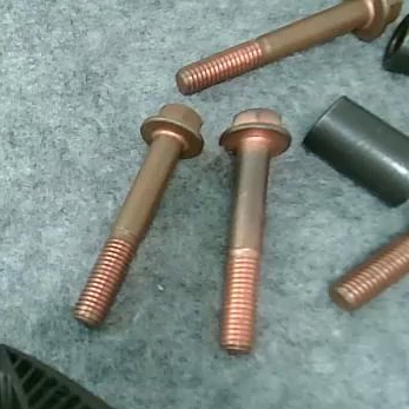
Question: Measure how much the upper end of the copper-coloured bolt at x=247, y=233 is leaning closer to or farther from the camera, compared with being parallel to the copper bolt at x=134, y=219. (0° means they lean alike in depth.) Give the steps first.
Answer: Ends: upper x=259, y=109; lower x=235, y=353
Axis, lower to upper (right, down, forward): x=0.09, y=-0.92, z=0.39
Other ends: upper x=187, y=107; lower x=85, y=323
Other axis, lower to upper: x=0.33, y=-0.83, z=0.45
Result: closer by 5°

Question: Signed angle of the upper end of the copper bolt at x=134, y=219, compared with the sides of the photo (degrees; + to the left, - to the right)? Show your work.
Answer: Ends: upper x=187, y=107; lower x=85, y=323
Result: -25

